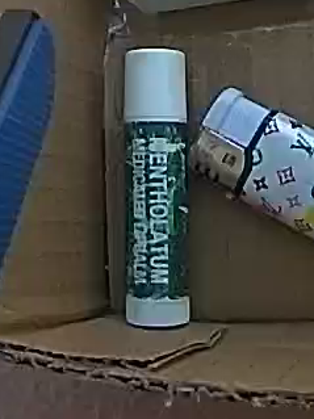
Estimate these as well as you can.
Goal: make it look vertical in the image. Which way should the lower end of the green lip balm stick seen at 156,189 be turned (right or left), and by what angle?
turn it 1° right
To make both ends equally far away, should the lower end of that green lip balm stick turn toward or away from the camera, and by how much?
0°
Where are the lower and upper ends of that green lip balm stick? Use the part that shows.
155,329 and 158,47
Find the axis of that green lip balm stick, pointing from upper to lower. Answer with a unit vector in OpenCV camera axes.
x=-0.02, y=1.00, z=0.03
